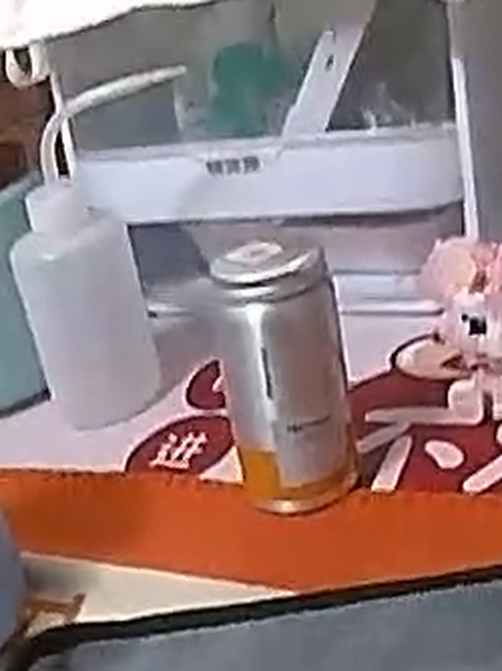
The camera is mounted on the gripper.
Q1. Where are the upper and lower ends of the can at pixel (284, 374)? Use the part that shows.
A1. (271, 237) and (301, 512)

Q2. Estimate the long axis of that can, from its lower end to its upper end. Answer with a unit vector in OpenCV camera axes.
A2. [-0.13, -0.94, -0.31]

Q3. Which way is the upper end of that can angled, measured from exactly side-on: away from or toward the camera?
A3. toward

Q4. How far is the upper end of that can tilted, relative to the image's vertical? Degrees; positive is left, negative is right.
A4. 6

